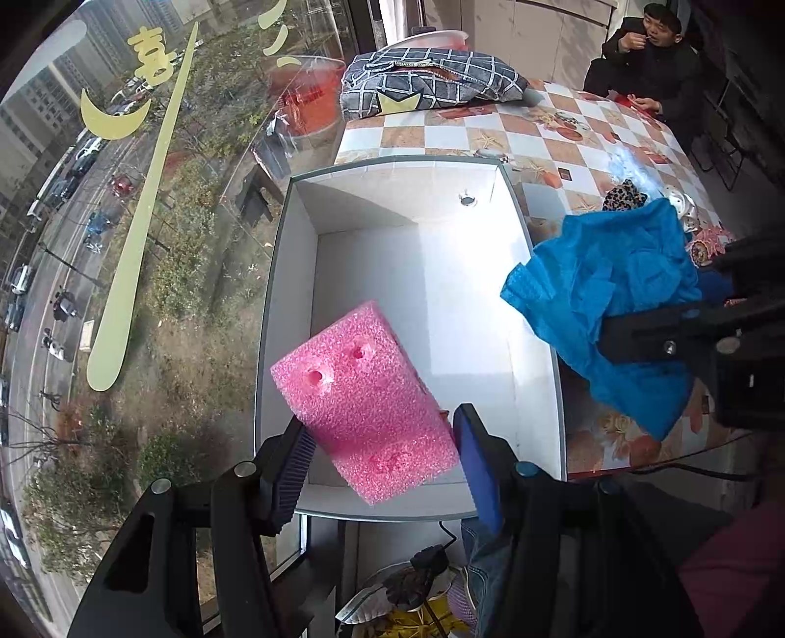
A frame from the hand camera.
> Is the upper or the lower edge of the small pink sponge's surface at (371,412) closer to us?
Upper.
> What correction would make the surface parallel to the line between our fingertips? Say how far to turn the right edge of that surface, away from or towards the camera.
Turn it 1° towards the camera.
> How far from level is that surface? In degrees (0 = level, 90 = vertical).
27°.
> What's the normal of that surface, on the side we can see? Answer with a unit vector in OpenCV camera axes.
x=0.05, y=0.09, z=-0.99
